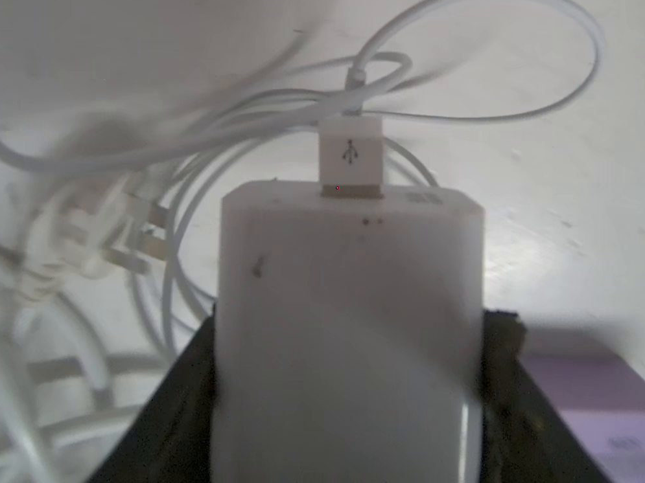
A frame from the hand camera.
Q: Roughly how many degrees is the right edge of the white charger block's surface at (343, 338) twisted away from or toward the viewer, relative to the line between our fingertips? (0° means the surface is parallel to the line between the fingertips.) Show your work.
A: Normal (right, down, forward): [-0.04, 0.28, -0.96]
Line between the fingertips: [1.00, 0.00, -0.03]
Result: 0°
